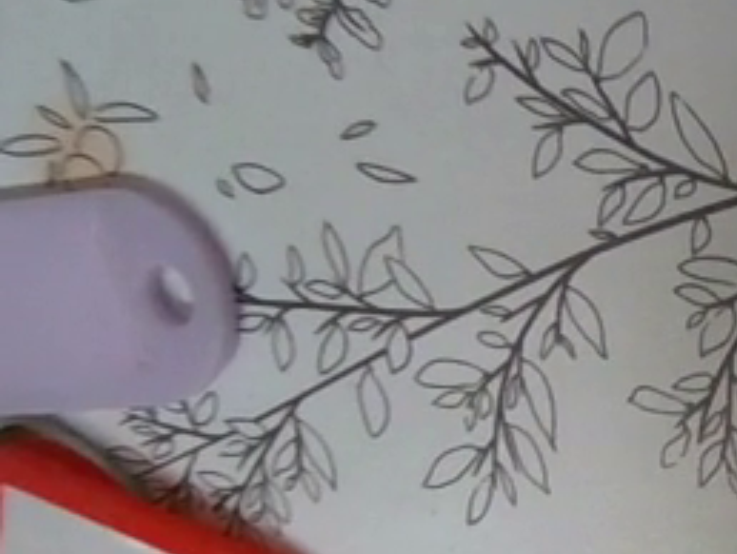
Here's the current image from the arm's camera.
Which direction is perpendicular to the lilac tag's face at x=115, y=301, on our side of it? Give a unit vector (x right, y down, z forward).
x=-0.61, y=0.26, z=-0.75
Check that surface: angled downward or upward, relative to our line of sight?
Downward
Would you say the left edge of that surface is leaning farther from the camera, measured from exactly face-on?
Yes
